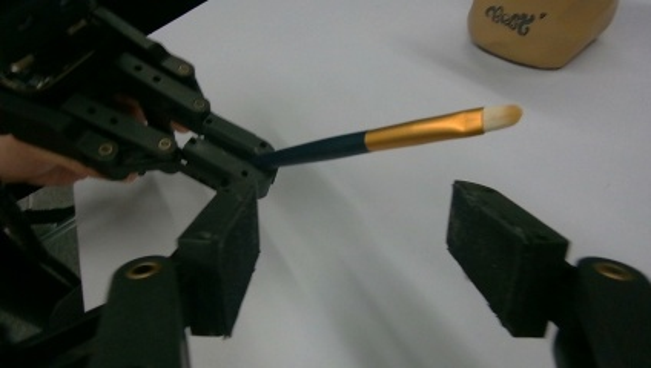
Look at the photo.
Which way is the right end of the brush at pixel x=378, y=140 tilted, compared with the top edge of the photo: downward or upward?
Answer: up
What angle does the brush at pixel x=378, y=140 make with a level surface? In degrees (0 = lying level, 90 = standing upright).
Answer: 21°
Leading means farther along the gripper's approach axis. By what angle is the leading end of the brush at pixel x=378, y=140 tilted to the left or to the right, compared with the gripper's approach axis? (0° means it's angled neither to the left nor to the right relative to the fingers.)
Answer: 51° left
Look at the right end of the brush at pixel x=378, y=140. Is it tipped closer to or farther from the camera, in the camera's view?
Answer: closer
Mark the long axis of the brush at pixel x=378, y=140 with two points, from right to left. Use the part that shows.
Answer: x=521, y=112 and x=252, y=164
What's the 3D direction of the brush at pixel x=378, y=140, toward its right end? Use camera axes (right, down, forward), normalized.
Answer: x=0.75, y=-0.08, z=-0.66
